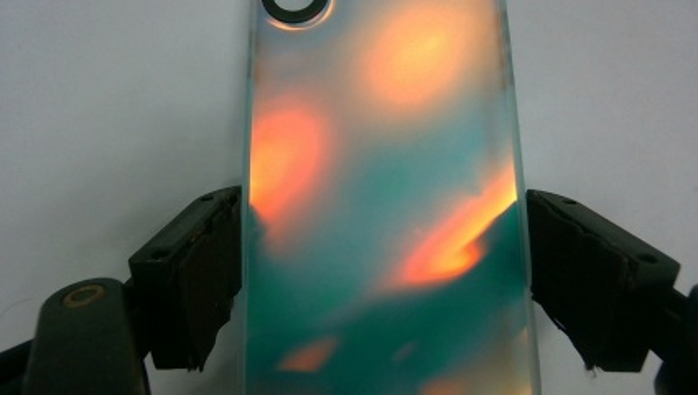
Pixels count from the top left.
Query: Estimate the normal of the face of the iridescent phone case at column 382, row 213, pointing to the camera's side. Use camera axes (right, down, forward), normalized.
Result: (-0.01, -0.14, -0.99)
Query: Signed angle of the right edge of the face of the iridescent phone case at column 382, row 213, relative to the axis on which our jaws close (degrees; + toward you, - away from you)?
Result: 1
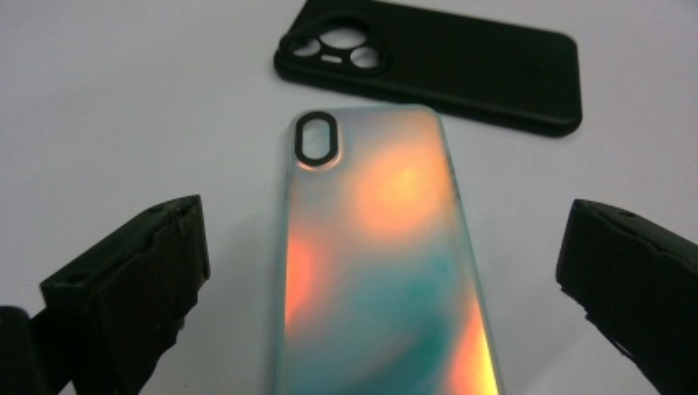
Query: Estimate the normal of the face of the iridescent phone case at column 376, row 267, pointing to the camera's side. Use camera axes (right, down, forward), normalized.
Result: (0.02, -0.50, -0.87)
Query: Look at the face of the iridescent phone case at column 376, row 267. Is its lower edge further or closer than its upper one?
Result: Closer
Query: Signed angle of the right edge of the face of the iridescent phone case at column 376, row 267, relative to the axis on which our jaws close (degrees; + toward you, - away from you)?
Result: -1
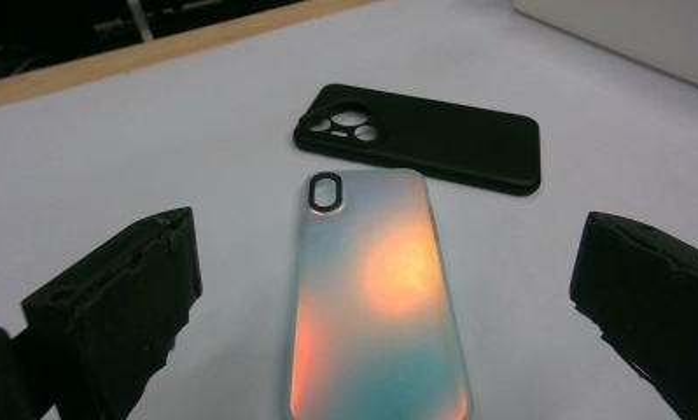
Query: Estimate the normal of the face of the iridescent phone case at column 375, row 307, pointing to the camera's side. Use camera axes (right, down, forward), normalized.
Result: (0.02, -0.65, -0.76)
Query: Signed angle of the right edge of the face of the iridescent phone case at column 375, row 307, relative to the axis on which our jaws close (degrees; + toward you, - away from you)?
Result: -1
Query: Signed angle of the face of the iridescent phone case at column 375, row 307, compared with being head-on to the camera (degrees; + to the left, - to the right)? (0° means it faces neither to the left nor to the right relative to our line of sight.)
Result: -5
